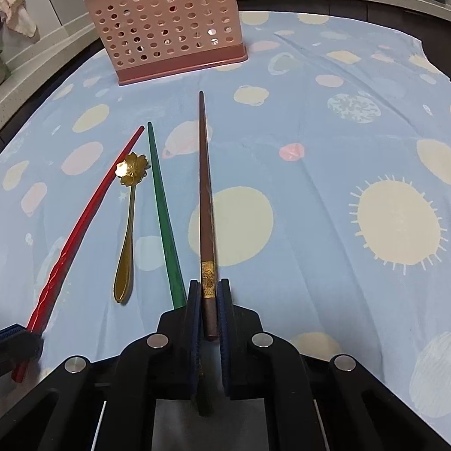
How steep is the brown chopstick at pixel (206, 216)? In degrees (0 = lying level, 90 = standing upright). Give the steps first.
Ends: upper (201, 91); lower (212, 341)
Axis, lower to upper (right, down, forward): (-0.08, -0.81, 0.59)
Up: (-0.16, -0.54, -0.83)
Result: 2°
